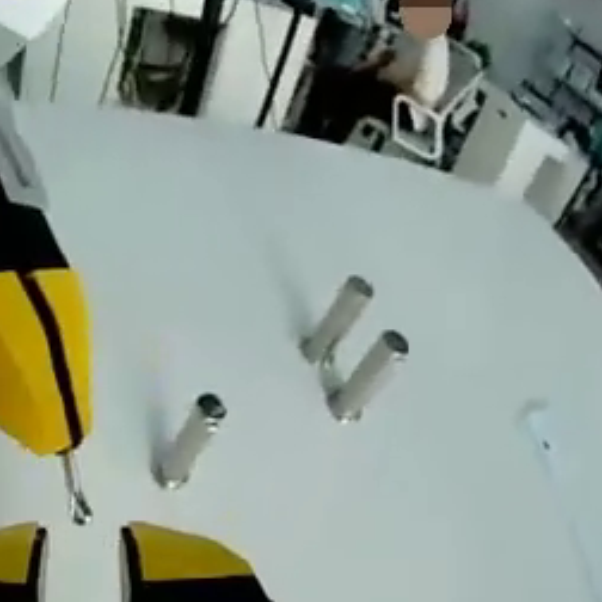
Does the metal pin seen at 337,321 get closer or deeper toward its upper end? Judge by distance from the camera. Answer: closer
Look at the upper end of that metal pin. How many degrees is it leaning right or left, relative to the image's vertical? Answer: 35 degrees right
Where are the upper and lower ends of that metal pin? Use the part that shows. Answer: 365,280 and 308,361
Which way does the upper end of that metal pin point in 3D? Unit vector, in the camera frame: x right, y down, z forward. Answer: [0.45, -0.70, -0.55]
